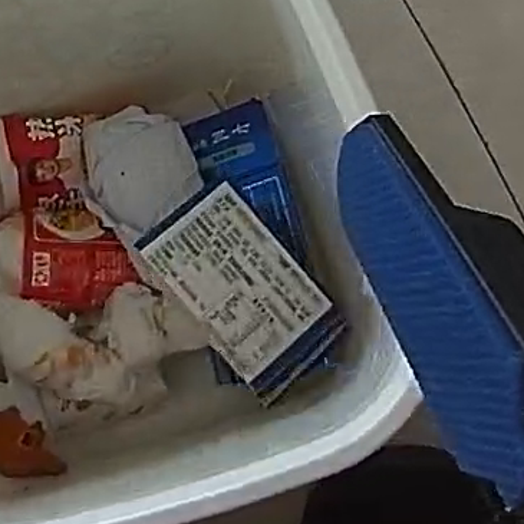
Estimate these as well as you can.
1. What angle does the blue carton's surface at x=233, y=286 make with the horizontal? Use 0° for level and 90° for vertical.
18°
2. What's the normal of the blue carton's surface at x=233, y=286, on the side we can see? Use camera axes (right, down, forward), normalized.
(0.14, 0.10, -0.99)
